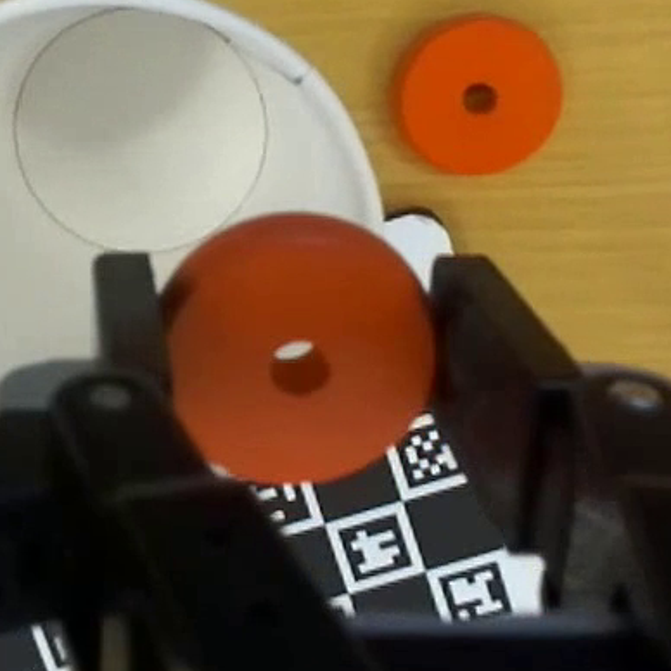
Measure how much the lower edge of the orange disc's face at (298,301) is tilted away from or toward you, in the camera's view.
Away from me by 17°.
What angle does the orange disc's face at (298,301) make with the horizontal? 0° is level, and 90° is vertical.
4°.
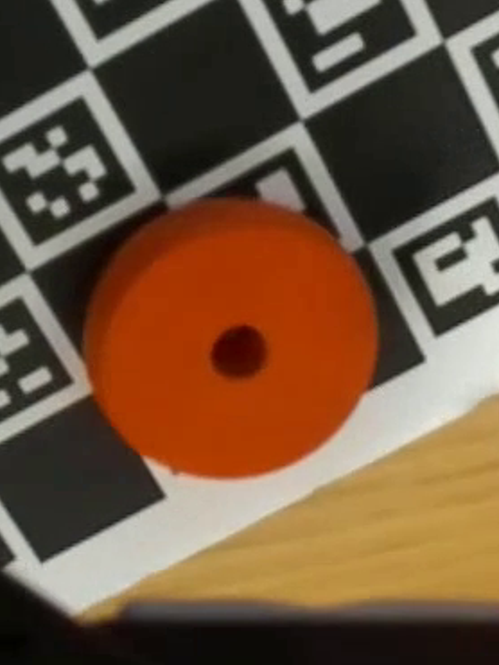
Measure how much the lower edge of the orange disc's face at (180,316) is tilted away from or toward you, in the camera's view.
Away from me by 25°.
